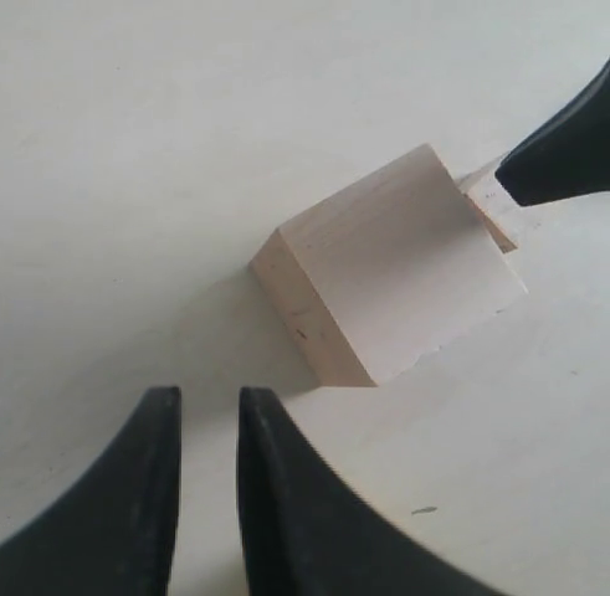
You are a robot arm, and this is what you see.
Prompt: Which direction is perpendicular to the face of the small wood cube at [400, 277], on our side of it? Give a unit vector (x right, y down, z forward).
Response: x=0.22, y=-0.15, z=-0.96

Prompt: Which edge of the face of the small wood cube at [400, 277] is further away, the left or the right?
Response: The right edge

